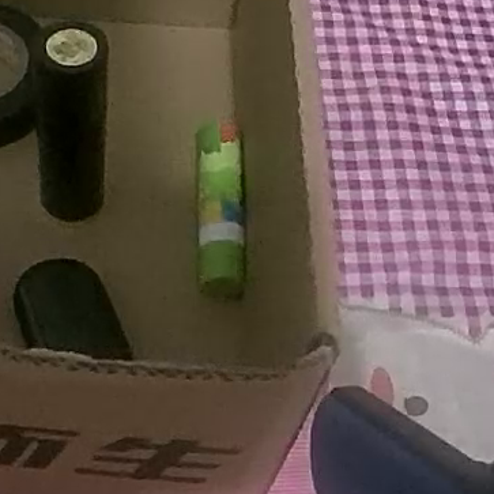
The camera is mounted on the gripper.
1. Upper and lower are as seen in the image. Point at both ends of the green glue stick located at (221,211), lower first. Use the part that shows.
(224,298) and (217,123)
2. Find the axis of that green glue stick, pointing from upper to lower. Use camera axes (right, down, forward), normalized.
(0.05, 0.84, -0.55)
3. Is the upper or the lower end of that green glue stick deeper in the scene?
Upper.
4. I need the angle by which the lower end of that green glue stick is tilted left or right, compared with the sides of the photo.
Right by 2 deg.
